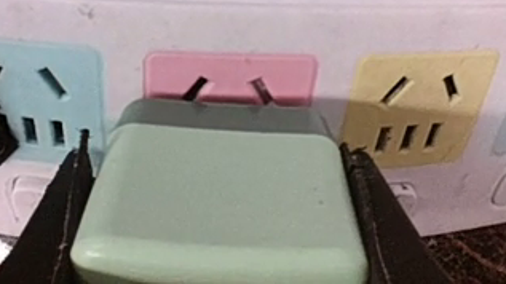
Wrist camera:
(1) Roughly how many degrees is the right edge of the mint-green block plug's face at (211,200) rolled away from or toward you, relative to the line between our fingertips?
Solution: 4° away
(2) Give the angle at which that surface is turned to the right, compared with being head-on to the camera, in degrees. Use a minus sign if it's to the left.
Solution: 4
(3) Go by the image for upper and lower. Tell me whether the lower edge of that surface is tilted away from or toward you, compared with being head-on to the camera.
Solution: Toward
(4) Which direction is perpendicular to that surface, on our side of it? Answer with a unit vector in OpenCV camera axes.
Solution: x=0.08, y=-0.79, z=-0.60
